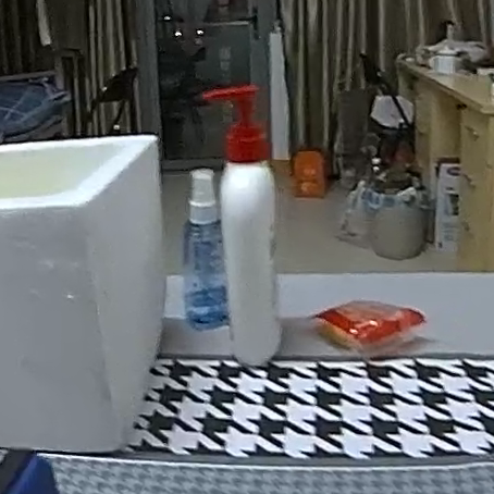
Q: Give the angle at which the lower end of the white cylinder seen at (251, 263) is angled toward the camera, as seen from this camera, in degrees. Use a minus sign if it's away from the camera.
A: -19
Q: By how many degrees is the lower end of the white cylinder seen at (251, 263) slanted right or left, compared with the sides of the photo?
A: 2° right.
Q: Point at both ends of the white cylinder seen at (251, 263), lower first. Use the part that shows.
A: (255, 365) and (248, 162)
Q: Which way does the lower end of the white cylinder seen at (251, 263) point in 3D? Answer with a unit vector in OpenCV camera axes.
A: [0.03, 0.95, 0.30]
